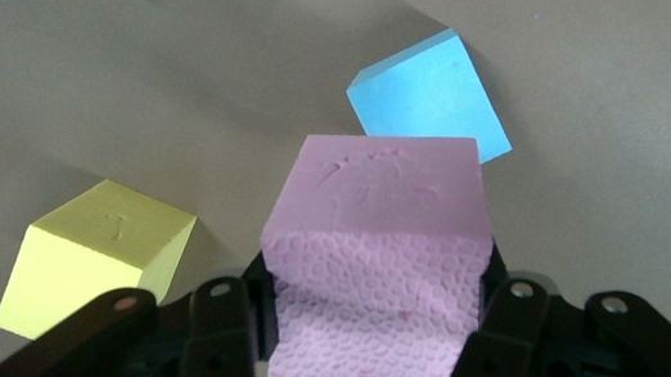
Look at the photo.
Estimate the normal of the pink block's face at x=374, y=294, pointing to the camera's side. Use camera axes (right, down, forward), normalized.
x=-0.16, y=0.49, z=-0.86
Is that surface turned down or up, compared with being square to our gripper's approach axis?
Down
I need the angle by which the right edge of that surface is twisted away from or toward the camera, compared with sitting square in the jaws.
Toward by 1 degree
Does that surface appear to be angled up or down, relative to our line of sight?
Down
